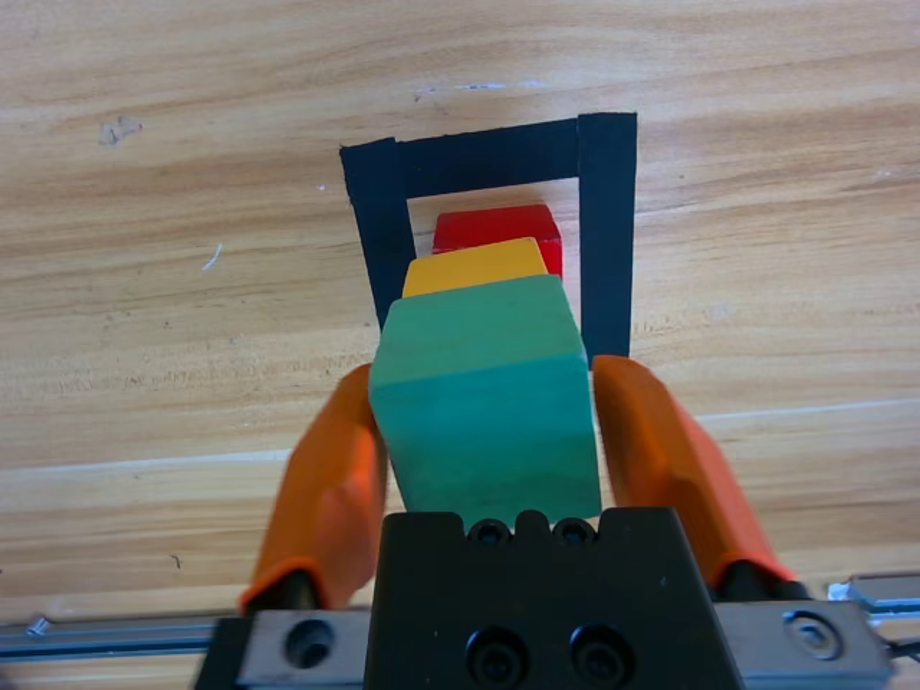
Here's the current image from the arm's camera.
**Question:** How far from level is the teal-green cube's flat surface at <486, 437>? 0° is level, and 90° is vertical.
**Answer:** 3 degrees

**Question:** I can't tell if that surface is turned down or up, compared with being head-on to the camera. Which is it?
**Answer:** down

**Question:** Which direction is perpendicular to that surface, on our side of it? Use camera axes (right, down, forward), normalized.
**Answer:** (0.01, 0.44, -0.90)

